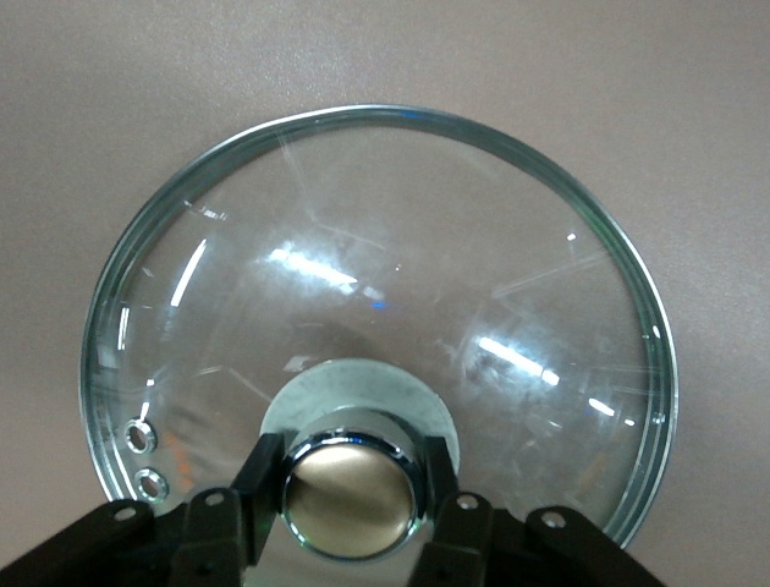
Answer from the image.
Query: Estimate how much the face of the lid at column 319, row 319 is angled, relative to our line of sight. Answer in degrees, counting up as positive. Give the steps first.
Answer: Normal (right, down, forward): [-0.10, 0.14, -0.99]
Result: -11
